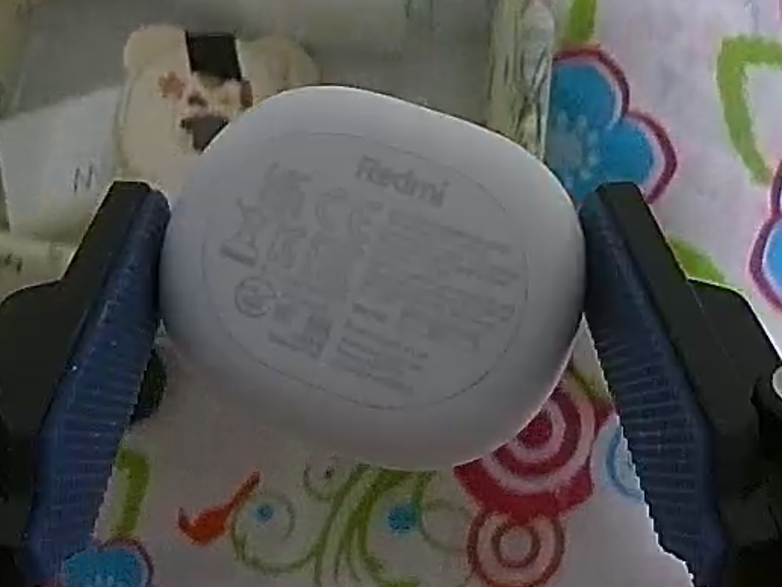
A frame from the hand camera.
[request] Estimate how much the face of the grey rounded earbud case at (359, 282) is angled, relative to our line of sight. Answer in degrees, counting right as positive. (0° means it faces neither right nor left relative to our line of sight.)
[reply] -7
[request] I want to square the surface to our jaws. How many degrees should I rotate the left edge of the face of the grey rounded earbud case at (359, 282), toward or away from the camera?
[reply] Turn it 6 degrees toward the camera.
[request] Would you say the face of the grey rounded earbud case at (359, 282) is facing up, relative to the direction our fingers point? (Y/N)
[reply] Y
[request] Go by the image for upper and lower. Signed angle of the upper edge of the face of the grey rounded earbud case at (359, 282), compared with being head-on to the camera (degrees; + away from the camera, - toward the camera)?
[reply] 3
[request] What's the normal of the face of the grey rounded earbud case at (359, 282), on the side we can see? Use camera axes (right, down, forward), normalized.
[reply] (-0.09, -0.04, -1.00)
